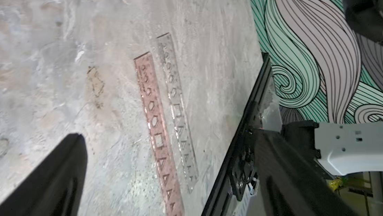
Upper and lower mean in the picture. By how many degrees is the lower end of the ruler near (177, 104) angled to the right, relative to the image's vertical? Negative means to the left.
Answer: 12
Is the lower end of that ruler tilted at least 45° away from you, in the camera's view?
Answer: no
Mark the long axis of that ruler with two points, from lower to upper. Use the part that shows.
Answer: (195, 191) and (163, 34)
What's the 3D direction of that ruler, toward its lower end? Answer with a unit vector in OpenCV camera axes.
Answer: x=0.19, y=0.88, z=0.44
